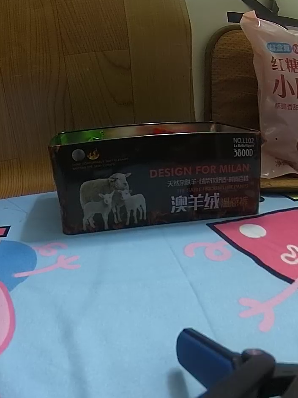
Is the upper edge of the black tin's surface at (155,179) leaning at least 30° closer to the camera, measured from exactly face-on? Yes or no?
no

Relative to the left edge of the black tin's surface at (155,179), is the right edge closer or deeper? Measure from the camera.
deeper

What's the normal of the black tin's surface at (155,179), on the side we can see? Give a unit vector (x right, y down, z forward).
x=0.21, y=0.29, z=-0.93

